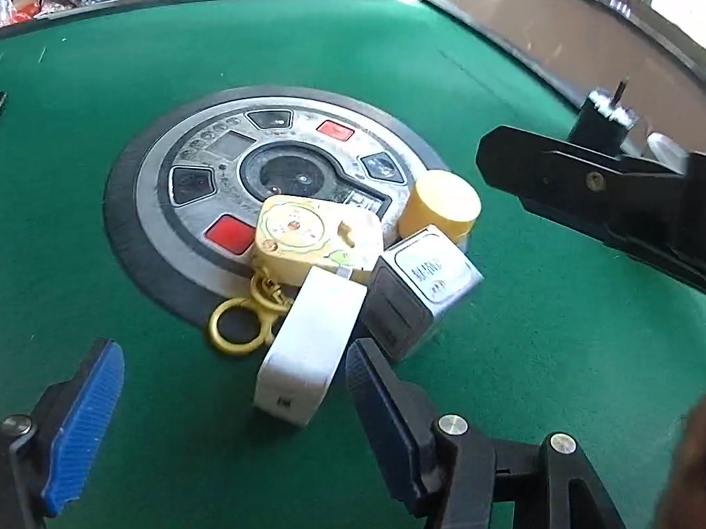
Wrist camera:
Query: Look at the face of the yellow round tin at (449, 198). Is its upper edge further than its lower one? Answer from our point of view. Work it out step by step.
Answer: Normal (right, down, forward): x=0.24, y=-0.57, z=-0.78
Result: Yes.
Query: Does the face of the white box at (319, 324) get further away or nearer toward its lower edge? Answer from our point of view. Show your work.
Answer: Normal (right, down, forward): x=0.23, y=-0.60, z=-0.77
Result: Nearer.
